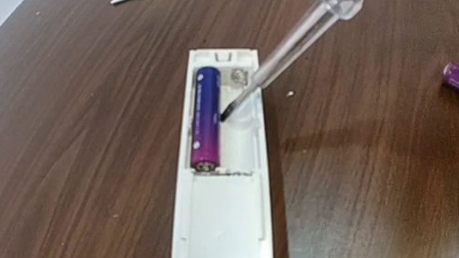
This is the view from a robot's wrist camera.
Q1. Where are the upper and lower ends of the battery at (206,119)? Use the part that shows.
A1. (210,67) and (203,171)

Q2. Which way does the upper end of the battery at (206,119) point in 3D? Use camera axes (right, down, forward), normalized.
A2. (0.01, -0.82, 0.57)

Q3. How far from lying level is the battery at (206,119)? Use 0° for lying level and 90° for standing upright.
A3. 1 degree

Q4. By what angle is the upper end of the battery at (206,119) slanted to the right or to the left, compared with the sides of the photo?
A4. 4 degrees right

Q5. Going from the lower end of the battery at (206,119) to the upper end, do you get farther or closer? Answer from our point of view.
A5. Farther

